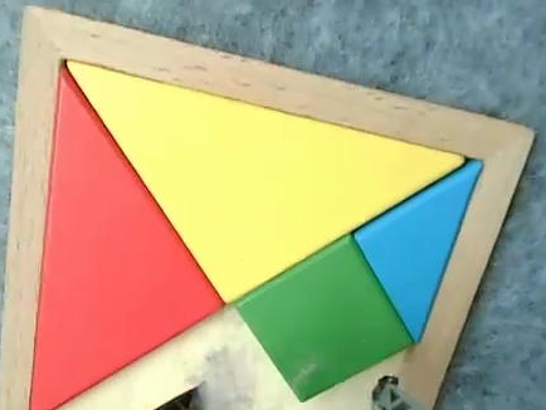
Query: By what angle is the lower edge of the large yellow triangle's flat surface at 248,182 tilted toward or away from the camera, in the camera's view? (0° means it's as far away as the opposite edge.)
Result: Away by 9°.
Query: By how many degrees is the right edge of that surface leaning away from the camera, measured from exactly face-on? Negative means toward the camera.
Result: -2
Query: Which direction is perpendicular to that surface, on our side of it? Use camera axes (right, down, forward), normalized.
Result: [0.00, 0.19, -0.98]
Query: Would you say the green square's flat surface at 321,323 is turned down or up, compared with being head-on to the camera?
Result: Down.
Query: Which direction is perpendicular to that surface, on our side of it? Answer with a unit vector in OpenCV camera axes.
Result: [0.01, 0.21, -0.98]
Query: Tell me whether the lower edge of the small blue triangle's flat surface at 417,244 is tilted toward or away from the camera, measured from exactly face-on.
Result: Away.
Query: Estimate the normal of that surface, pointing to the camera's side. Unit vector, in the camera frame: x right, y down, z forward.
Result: [0.01, 0.22, -0.98]
